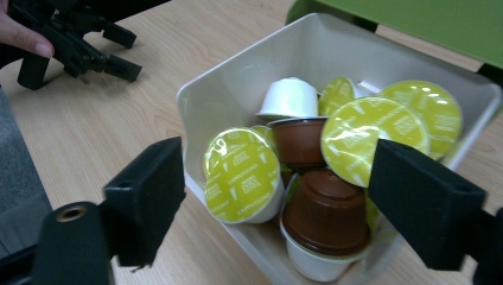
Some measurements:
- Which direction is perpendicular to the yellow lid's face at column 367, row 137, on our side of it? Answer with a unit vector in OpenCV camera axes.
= (-0.38, -0.30, -0.88)
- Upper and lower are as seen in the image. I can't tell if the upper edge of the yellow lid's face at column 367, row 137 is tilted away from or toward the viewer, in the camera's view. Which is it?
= away from the viewer
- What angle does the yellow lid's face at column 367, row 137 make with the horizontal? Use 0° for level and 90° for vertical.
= 27°
